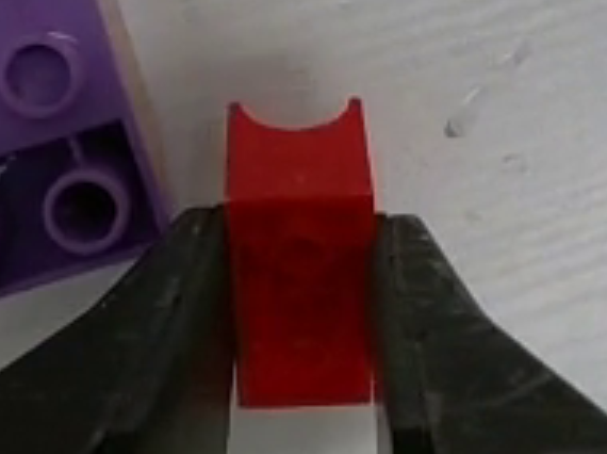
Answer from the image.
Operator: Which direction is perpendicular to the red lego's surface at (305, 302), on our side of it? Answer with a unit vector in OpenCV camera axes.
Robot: [0.04, 0.38, -0.93]
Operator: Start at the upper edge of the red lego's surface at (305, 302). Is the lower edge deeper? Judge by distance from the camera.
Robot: Yes.
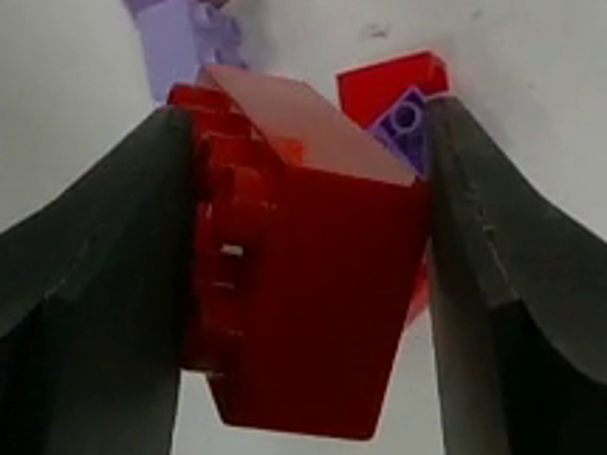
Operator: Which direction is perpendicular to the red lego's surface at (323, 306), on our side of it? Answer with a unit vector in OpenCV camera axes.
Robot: [0.12, 0.29, -0.95]
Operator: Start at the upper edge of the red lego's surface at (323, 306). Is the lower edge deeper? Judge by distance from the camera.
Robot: Yes.
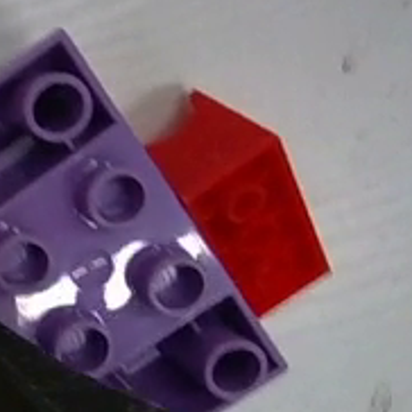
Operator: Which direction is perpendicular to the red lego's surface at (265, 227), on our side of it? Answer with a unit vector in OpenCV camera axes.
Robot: [0.65, 0.28, -0.70]
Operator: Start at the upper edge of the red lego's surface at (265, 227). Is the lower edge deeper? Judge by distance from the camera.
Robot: Yes.
